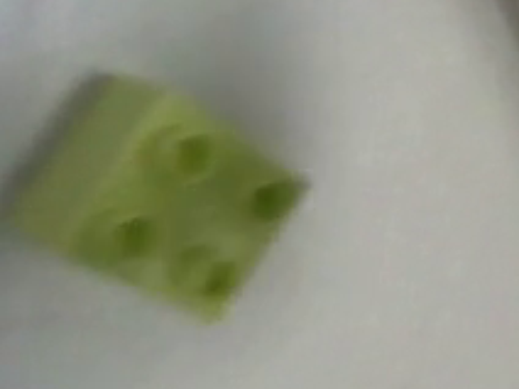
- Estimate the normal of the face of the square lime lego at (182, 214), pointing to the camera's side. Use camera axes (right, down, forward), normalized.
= x=0.45, y=0.21, z=-0.87
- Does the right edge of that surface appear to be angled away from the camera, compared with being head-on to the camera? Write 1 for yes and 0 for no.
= 1
